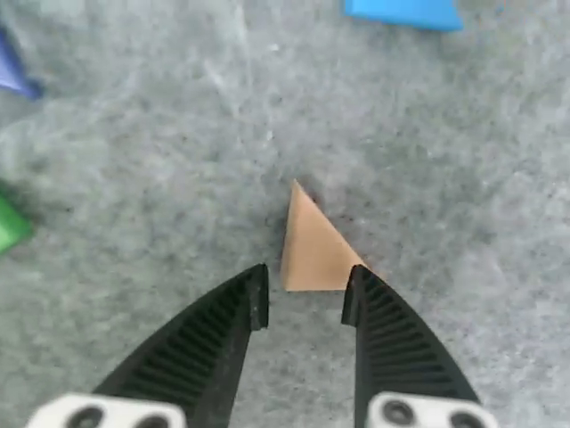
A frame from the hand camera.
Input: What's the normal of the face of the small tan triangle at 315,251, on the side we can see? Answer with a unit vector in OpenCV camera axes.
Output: [0.23, 0.24, -0.94]
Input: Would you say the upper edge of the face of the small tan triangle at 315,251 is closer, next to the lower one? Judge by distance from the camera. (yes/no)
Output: Yes.
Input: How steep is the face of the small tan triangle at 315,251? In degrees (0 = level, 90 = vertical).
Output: 4°.
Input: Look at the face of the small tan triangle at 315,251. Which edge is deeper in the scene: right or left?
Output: Right.
